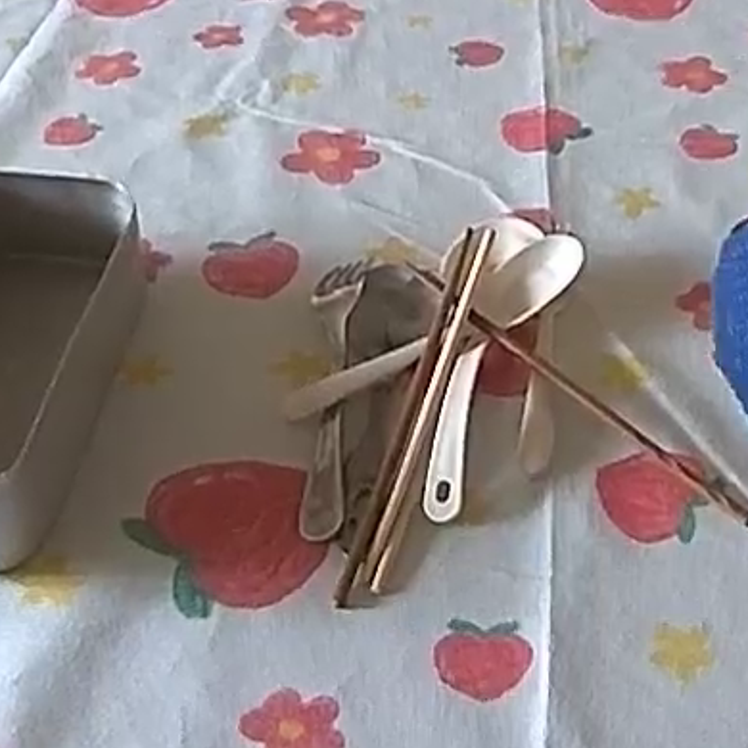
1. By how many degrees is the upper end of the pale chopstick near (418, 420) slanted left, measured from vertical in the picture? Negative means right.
-19
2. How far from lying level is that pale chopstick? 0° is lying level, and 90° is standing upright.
8°
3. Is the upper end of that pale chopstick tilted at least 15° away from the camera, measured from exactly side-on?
yep
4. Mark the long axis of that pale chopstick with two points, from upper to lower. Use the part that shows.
(480, 226) and (350, 610)
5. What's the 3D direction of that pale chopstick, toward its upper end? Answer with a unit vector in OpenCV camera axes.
x=0.28, y=-0.78, z=0.56
